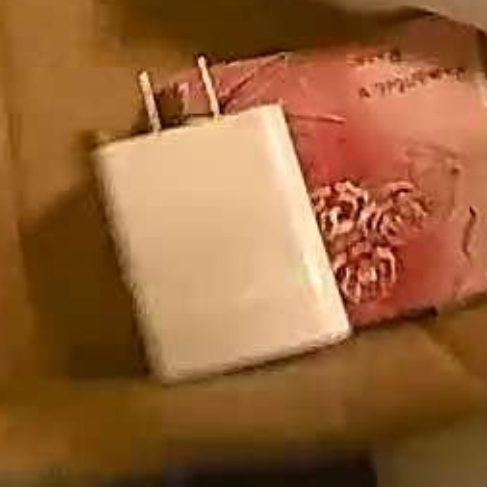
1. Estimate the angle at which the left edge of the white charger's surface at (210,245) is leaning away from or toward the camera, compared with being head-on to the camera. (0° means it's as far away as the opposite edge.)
9° away from the camera
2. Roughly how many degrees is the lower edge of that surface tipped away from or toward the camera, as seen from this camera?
3° away from the camera
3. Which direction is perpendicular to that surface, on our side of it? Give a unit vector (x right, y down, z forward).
[-0.13, 0.05, -0.99]
